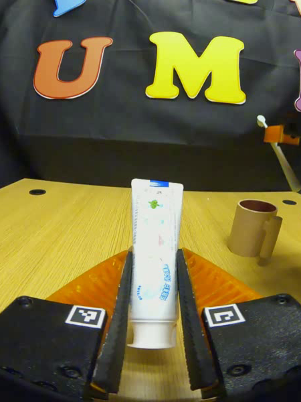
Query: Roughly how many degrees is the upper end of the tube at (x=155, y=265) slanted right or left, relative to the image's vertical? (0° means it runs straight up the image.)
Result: Right by 3 deg.
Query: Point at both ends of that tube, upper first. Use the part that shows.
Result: (x=159, y=179) and (x=150, y=348)
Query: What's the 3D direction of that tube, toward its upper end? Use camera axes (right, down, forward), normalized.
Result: x=0.06, y=-0.91, z=0.42
